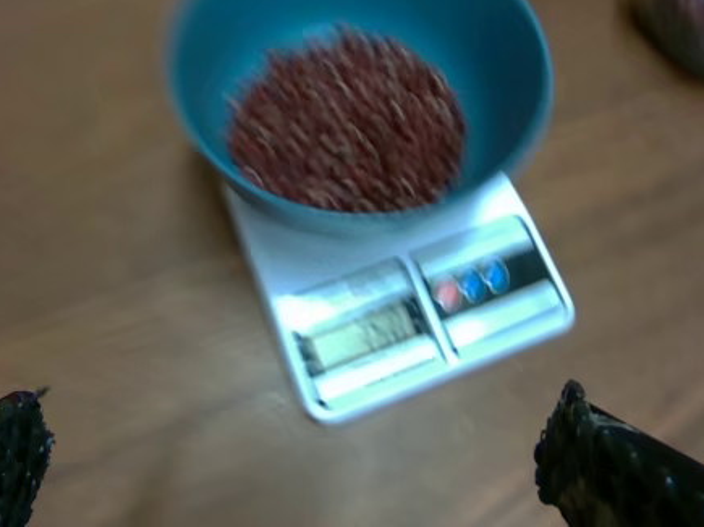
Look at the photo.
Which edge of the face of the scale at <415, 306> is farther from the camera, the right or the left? right
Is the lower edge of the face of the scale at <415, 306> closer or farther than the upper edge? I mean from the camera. closer
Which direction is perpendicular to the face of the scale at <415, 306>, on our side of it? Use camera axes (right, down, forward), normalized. (0.15, -0.24, -0.96)
